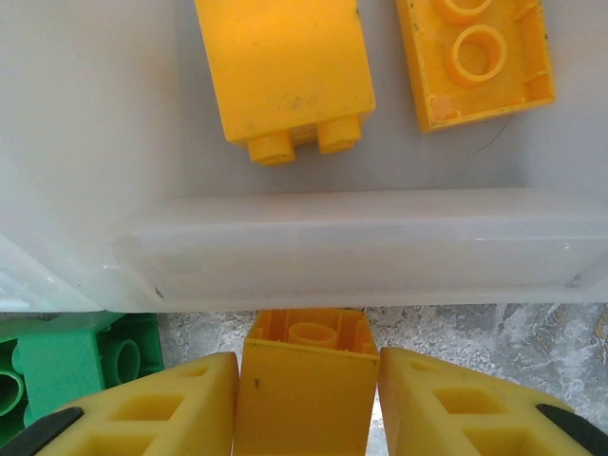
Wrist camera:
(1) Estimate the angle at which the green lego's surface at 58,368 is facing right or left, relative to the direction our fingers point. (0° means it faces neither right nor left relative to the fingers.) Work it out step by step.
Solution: Normal (right, down, forward): x=-0.08, y=0.08, z=-0.99
Fingers: x=0.00, y=-0.42, z=0.91
Result: Left by 4°.
